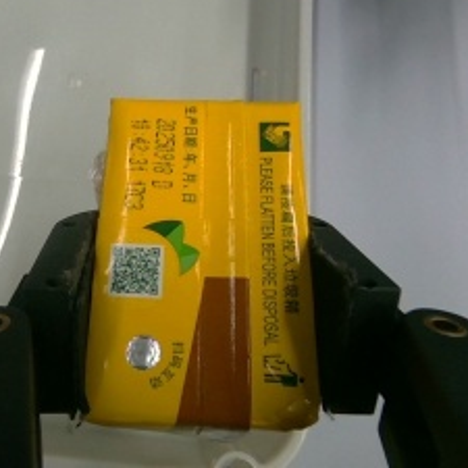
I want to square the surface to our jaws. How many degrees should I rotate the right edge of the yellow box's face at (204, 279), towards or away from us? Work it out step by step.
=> Normal (right, down, forward): x=0.16, y=-0.32, z=-0.93
Line between the fingertips: x=0.98, y=0.00, z=0.18
Result: Turn it 1° away from us.
